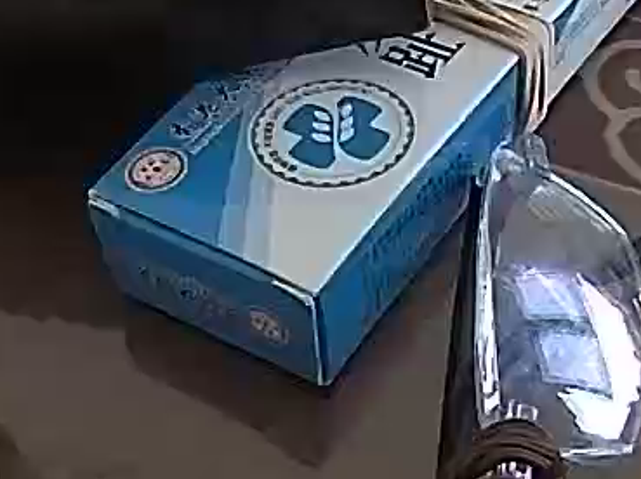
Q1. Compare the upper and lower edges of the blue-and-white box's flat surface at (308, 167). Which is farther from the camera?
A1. Upper

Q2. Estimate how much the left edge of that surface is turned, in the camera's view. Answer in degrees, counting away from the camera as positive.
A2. 3

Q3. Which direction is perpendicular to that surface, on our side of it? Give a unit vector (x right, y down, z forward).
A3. (-0.04, -0.64, -0.76)

